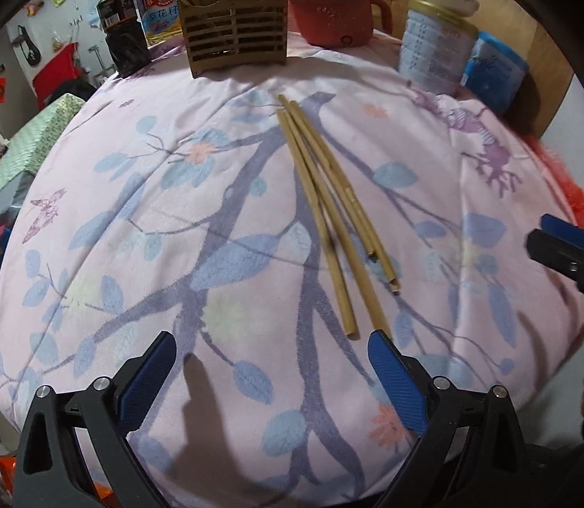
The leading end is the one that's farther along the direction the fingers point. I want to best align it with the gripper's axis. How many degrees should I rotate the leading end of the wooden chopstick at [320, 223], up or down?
Turn it down by 52°
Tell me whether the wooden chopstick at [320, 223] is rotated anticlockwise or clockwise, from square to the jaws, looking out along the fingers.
Anticlockwise
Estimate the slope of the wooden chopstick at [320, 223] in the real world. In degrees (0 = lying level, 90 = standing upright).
0°
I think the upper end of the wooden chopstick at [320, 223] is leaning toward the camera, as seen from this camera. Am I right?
No
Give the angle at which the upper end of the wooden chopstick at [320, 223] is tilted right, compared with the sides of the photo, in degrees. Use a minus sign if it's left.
-18
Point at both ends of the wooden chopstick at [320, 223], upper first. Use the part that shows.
[278, 110] and [353, 339]
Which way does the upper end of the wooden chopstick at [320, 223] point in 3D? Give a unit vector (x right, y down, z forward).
[-0.21, -0.89, 0.41]
